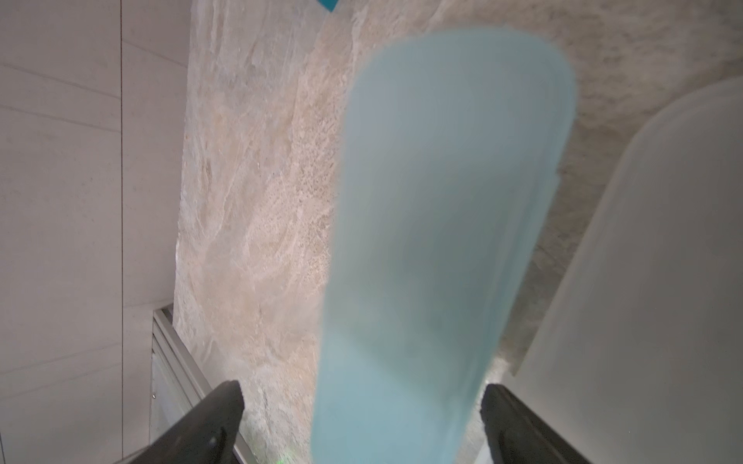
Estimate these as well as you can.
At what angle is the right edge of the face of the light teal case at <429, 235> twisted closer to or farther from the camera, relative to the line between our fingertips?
closer by 39 degrees
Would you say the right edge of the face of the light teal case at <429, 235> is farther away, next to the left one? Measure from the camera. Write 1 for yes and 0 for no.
0
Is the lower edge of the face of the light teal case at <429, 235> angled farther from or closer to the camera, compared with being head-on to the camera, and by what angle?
farther by 3 degrees
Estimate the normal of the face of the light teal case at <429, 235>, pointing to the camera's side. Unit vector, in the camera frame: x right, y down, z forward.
x=-0.59, y=0.03, z=-0.80
